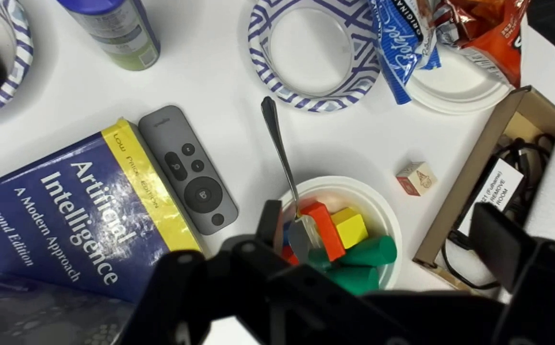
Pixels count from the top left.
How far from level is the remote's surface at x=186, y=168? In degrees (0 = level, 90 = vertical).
1°.

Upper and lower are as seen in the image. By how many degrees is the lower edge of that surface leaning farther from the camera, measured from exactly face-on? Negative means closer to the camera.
-1

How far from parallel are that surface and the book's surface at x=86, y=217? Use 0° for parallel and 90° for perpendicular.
2°.

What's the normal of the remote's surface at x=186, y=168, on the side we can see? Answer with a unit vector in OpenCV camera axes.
[0.17, -0.01, -0.99]

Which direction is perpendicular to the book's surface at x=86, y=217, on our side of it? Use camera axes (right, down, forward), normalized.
[0.14, 0.01, -0.99]

